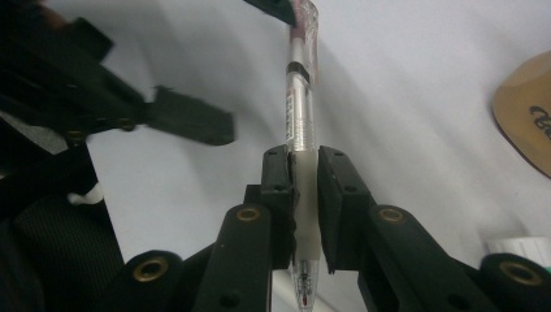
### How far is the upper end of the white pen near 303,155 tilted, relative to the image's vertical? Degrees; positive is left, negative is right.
2

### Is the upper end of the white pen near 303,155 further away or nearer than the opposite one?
Further away.

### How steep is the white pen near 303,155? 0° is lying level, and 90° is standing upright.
2 deg.

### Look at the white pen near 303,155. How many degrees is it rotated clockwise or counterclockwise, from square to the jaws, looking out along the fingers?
0 deg.

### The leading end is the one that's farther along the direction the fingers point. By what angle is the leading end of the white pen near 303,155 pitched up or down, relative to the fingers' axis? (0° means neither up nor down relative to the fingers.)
56 deg up.

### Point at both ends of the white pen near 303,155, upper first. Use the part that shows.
299,0 and 308,311

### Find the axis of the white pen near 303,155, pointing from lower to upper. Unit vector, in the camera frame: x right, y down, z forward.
x=0.00, y=-0.96, z=0.28

